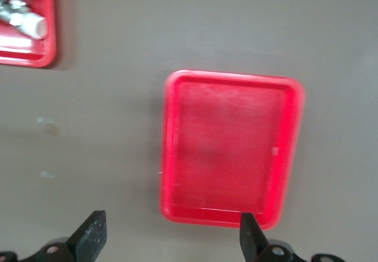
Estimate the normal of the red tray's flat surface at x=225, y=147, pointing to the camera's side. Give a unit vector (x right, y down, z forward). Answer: x=-0.06, y=0.23, z=-0.97
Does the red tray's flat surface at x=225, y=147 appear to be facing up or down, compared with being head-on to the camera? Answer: Down
